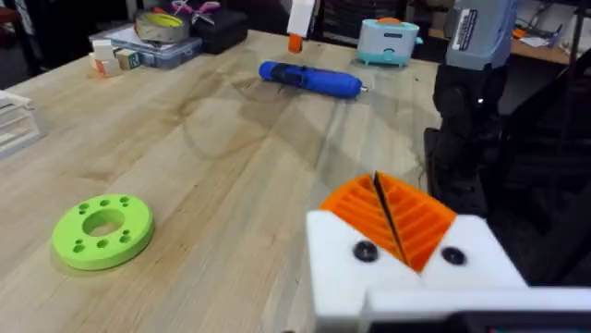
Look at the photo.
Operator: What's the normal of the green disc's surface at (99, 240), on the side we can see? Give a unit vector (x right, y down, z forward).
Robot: [0.10, -0.79, -0.60]
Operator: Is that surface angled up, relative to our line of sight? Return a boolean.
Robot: true
